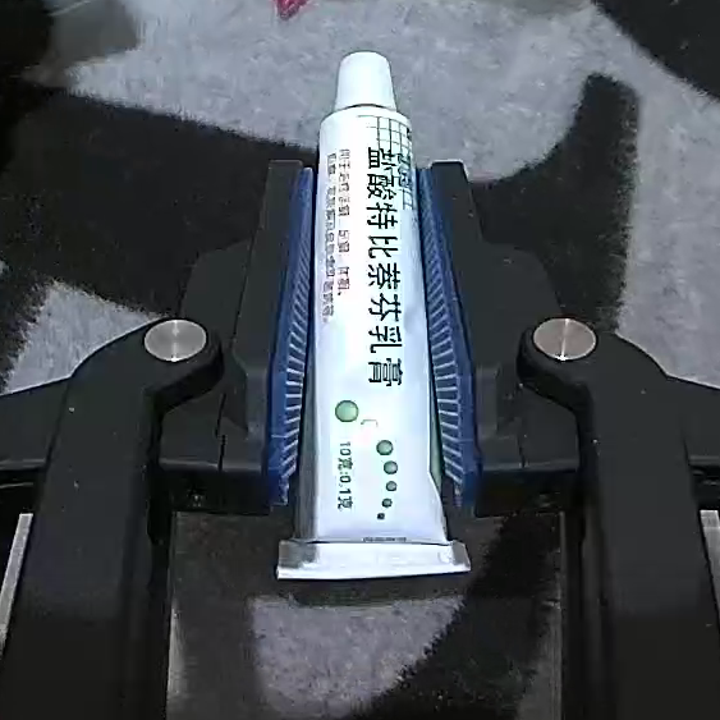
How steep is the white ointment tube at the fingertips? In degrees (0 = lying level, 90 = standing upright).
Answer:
11 degrees.
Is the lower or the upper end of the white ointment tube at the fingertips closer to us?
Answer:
The lower end.
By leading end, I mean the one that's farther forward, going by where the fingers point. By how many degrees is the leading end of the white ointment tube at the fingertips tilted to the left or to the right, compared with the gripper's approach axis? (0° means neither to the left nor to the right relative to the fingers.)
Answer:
2 degrees to the left.
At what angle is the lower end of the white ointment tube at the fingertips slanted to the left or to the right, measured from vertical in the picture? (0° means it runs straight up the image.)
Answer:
3 degrees to the right.
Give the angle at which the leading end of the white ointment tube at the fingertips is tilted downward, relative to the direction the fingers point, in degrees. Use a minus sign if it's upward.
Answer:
-21
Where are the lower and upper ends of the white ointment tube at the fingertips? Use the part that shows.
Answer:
(378, 581) and (354, 53)
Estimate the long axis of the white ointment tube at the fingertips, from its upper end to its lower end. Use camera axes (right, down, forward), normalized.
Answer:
x=0.03, y=0.88, z=-0.47
